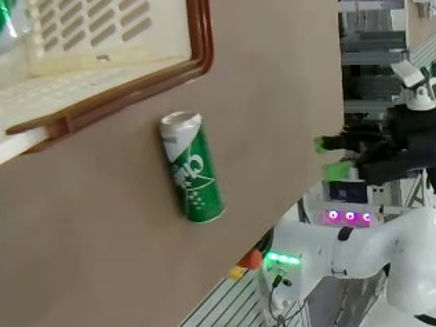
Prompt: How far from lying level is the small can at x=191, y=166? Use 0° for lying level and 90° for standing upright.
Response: 3 degrees

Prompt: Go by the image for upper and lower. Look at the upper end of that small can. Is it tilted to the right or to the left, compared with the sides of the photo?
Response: to the left

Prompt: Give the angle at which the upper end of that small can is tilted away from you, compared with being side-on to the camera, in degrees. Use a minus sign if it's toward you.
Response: -24

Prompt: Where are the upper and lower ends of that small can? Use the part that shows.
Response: x=174, y=112 and x=210, y=220

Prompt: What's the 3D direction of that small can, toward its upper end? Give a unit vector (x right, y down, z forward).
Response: (-0.27, -0.87, -0.41)

